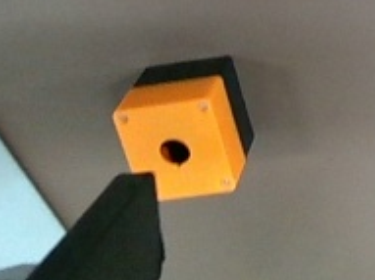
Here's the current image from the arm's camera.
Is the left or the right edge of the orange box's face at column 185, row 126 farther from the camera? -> the left edge
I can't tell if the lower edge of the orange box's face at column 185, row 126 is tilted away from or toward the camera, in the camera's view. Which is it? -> away from the camera
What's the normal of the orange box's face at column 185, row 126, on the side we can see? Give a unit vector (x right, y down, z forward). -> (-0.28, 0.56, -0.78)
